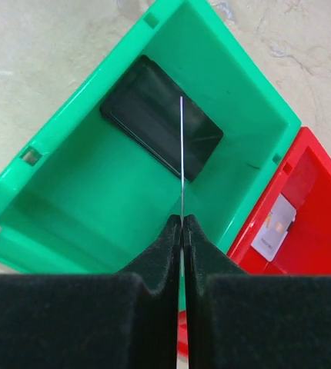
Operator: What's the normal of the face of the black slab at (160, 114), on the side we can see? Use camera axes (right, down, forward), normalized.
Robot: x=0.42, y=0.07, z=-0.91
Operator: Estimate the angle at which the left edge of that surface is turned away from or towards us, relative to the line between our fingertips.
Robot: Towards us by 28 degrees
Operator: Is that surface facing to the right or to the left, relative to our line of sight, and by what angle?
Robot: To the right by 24 degrees
